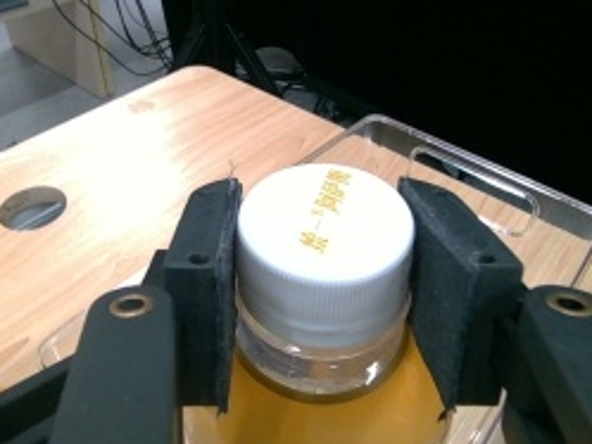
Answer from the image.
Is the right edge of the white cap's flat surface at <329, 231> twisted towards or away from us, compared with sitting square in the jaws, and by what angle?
towards us by 1°

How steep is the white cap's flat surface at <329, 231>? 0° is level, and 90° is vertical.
2°

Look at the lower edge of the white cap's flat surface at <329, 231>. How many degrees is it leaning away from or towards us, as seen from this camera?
towards us by 47°

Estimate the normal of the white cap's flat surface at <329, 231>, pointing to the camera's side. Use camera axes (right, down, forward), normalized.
[0.02, -0.74, -0.68]

